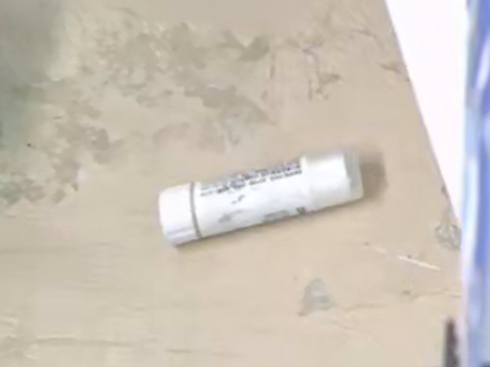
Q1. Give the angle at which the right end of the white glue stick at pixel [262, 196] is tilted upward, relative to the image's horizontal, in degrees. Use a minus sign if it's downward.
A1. 14

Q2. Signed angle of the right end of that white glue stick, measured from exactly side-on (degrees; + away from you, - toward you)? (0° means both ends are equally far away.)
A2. -5

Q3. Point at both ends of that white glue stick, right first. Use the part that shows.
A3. [360, 172] and [160, 221]

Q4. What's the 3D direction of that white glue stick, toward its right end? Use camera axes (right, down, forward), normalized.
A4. x=0.98, y=-0.19, z=-0.10

